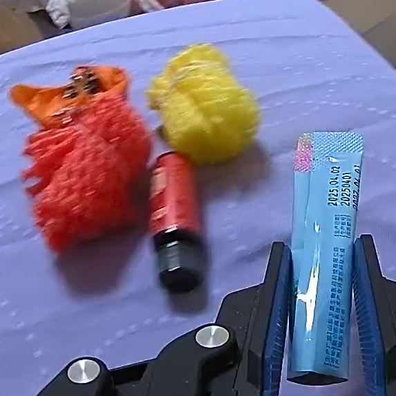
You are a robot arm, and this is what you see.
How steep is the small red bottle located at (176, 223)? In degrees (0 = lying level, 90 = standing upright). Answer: 5°.
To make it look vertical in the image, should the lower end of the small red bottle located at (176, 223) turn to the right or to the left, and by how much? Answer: Turn it 4° to the left.
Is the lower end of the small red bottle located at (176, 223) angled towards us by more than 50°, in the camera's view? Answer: Nope.
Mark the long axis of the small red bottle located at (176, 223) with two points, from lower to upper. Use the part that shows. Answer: (183, 294) and (173, 151)
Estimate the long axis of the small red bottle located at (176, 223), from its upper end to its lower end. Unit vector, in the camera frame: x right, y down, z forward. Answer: (0.08, 0.79, -0.61)
